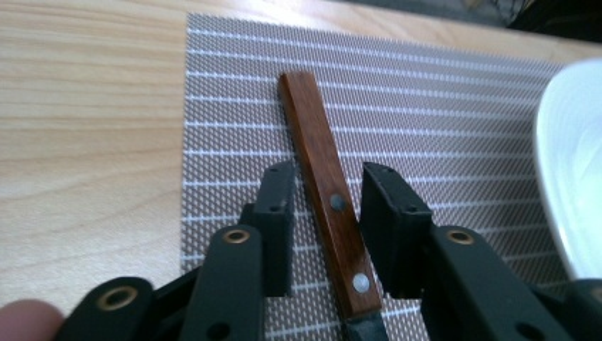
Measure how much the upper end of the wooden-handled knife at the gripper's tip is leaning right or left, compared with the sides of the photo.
15 degrees left.
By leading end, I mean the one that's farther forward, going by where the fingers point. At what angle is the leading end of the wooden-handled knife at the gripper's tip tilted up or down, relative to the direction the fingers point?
48 degrees up.
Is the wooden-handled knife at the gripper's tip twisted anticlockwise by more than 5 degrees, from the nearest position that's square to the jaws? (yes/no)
Yes.
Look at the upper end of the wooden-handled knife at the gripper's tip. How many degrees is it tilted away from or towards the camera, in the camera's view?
22 degrees away from the camera.
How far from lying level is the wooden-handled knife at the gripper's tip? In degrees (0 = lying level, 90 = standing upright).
1 degree.
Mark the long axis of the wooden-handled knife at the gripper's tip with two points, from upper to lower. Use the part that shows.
(294, 70) and (362, 317)
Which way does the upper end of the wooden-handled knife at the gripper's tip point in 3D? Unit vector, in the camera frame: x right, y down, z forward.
[-0.21, -0.89, 0.40]
